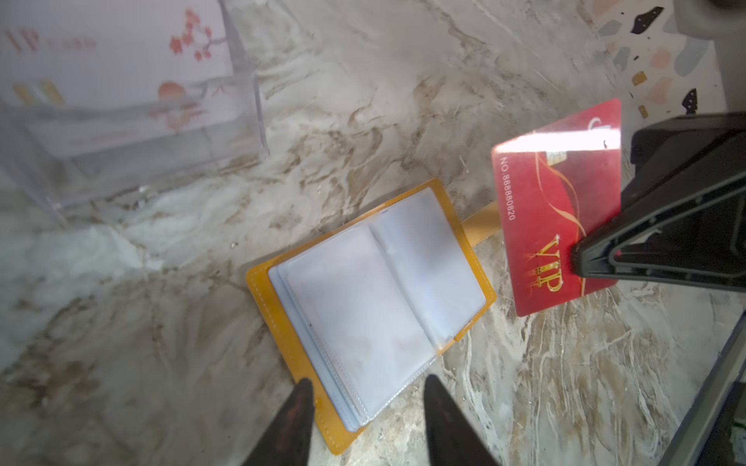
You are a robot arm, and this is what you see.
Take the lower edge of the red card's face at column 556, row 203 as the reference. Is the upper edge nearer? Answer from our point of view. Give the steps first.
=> Normal (right, down, forward): x=0.07, y=0.29, z=-0.95
Result: Yes.
